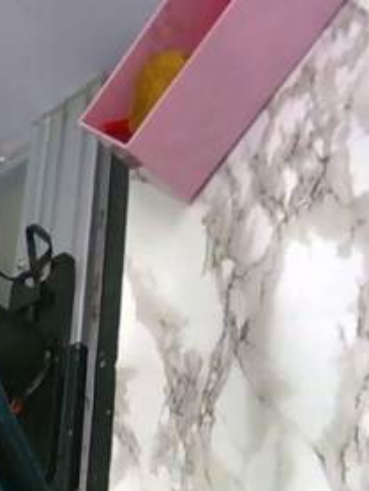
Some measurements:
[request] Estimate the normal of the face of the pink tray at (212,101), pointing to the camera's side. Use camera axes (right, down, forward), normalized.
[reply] [0.57, 0.42, -0.70]
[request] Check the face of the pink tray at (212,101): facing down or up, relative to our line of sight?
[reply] down
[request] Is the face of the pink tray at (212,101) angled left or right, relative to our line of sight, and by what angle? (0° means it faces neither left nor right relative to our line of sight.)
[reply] 39° right
